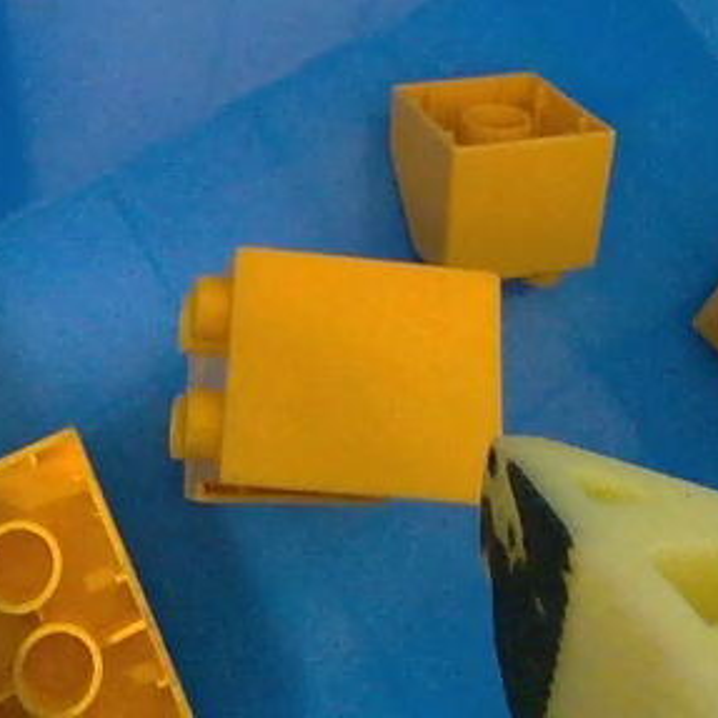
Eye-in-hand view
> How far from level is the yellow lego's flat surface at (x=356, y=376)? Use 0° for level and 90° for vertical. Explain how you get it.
Normal (right, down, forward): [0.26, -0.08, -0.96]
Up: [0.26, -0.11, -0.96]
Result: 2°.
